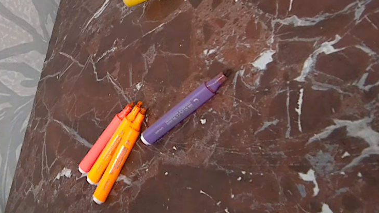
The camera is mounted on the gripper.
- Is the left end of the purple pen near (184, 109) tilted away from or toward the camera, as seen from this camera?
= away from the camera
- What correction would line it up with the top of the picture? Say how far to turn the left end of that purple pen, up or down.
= turn it 39° up
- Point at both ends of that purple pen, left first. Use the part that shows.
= (143, 143) and (227, 74)
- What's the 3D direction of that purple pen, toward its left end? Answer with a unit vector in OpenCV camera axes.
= (-0.71, 0.57, 0.42)
